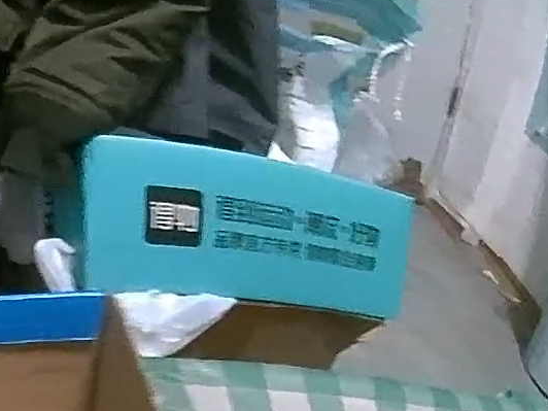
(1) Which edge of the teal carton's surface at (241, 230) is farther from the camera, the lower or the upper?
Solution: Lower.
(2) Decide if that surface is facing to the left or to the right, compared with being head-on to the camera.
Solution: Right.
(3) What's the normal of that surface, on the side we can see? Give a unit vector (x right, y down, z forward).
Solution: [0.51, 0.18, -0.84]
